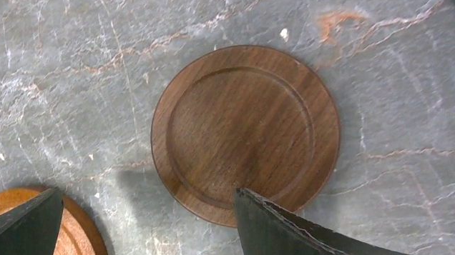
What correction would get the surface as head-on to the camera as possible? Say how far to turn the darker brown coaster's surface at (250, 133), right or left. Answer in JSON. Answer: {"turn": "right", "degrees": 4}
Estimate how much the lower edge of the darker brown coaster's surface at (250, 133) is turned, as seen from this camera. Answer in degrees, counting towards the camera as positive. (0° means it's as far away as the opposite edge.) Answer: 0
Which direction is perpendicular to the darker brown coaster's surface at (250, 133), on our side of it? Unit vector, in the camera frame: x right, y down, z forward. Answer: [-0.13, -0.02, -0.99]
